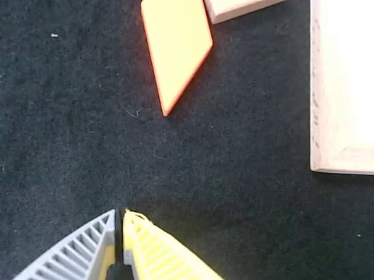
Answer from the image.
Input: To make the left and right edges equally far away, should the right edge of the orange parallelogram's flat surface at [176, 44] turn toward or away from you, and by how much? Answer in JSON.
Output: {"turn": "toward", "degrees": 3}
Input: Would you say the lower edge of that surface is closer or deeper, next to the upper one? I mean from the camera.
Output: closer
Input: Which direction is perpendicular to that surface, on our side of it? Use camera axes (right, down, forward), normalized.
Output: x=0.09, y=-0.17, z=-0.98
